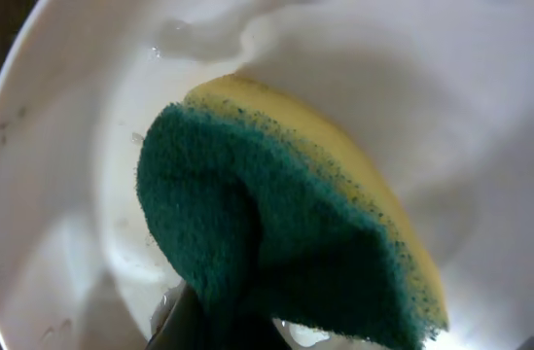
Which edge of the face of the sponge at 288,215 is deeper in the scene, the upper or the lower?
lower

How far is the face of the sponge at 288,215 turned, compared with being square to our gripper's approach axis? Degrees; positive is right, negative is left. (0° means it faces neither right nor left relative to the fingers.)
-2

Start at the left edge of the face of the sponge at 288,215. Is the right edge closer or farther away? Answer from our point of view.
farther away

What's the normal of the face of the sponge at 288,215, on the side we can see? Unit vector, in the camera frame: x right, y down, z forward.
[0.09, 0.19, -0.98]

